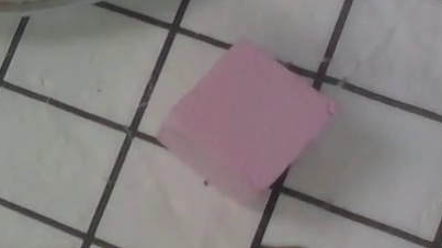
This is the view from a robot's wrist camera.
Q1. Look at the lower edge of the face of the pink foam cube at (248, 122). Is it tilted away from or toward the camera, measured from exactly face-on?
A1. toward

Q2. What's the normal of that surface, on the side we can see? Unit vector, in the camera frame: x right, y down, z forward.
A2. [0.14, -0.21, -0.97]

